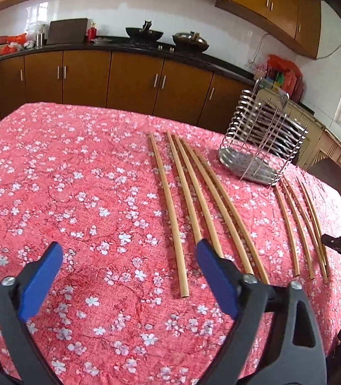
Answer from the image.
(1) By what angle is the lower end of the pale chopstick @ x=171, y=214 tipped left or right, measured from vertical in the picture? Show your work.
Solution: Ends: lower x=186, y=297; upper x=151, y=132
Result: right by 12 degrees
